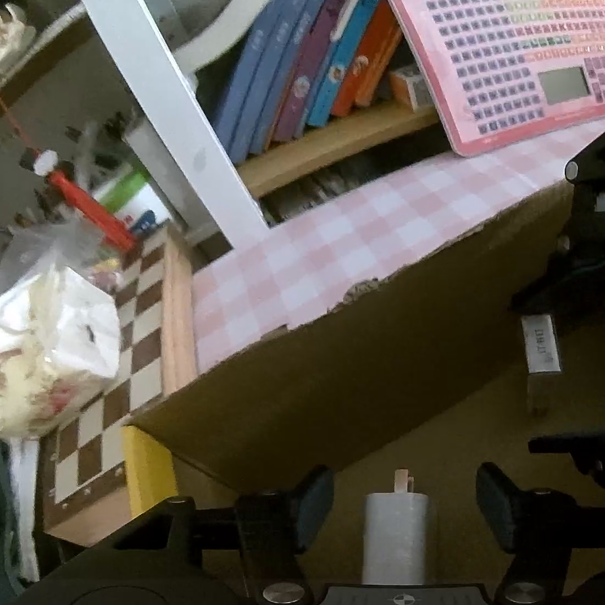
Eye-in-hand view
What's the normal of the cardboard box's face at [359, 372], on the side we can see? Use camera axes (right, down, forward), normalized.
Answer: (0.29, 0.58, -0.76)
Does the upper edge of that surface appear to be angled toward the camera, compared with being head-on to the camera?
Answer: Yes.
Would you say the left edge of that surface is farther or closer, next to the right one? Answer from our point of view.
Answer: Closer.
